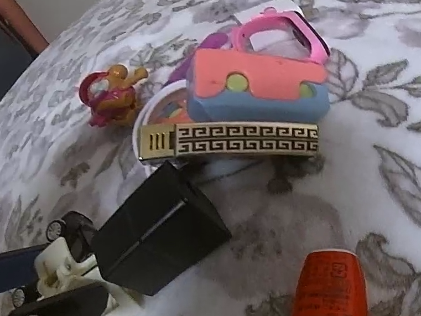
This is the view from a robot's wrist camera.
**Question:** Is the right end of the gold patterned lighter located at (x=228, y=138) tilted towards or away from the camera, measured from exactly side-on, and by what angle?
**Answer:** 9 deg away.

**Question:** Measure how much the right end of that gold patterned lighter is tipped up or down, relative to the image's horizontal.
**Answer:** 1 deg up.

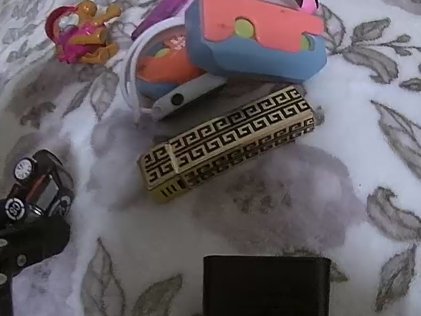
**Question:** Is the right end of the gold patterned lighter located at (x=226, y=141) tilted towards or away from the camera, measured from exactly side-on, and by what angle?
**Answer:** 4 deg away.

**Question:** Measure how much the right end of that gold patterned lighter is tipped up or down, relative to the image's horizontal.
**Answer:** 27 deg up.

